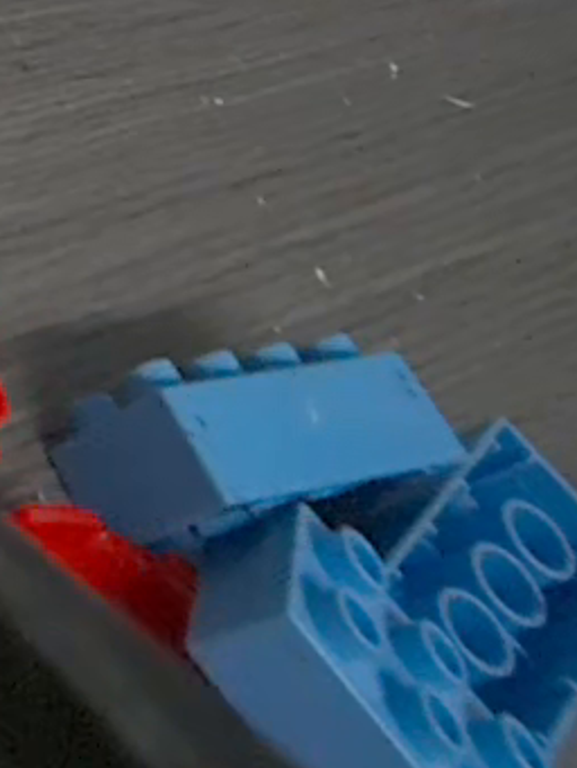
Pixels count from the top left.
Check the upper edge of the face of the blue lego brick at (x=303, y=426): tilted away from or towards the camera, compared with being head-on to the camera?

Away.

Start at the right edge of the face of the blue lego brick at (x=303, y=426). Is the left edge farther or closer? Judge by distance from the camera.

Closer.

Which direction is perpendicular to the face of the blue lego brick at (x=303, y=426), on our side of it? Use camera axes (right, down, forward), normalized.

(0.71, -0.48, -0.51)

